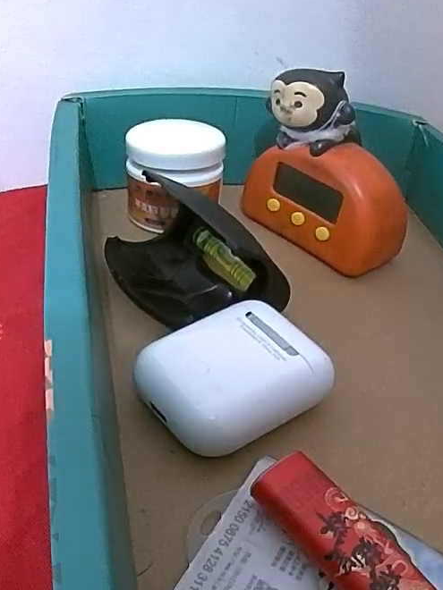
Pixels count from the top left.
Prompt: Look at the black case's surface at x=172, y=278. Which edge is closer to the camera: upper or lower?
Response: Lower

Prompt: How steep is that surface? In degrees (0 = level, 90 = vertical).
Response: 11°

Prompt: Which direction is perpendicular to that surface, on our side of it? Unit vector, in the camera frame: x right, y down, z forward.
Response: [0.01, -0.66, -0.75]

